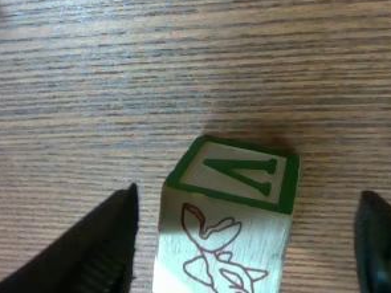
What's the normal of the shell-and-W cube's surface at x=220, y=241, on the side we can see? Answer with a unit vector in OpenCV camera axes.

(-0.27, 0.32, -0.91)

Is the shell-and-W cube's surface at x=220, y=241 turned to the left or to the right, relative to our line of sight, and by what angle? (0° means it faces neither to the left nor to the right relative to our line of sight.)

Left by 14 degrees.

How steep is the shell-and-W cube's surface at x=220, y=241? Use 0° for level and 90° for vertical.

5 degrees.

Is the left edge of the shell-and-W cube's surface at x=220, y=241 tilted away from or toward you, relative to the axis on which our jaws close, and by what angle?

Away by 9 degrees.

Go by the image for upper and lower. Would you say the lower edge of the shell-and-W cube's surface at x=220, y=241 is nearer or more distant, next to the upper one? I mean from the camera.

More distant.

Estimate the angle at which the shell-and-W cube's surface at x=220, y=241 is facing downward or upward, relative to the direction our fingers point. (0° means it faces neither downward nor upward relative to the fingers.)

Up by 17 degrees.

